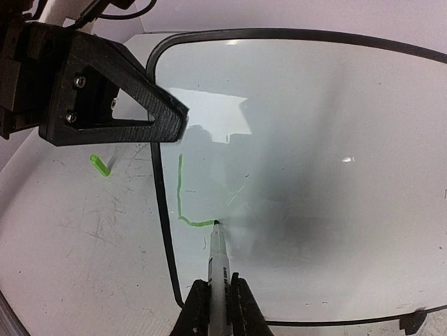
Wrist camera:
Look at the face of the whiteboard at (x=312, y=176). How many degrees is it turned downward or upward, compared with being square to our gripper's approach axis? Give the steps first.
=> Normal (right, down, forward): x=-0.18, y=0.35, z=-0.92
Fingers: x=-0.02, y=-0.44, z=0.90
Result: 5° up
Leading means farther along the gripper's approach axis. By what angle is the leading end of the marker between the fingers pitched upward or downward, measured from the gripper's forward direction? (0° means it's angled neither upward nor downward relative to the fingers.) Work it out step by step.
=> Ends: upper (x=218, y=223); lower (x=220, y=335)
Axis, lower to upper (right, down, forward): x=-0.03, y=-0.21, z=0.98
Fingers: x=-0.02, y=-0.44, z=0.90
Result: 14° down
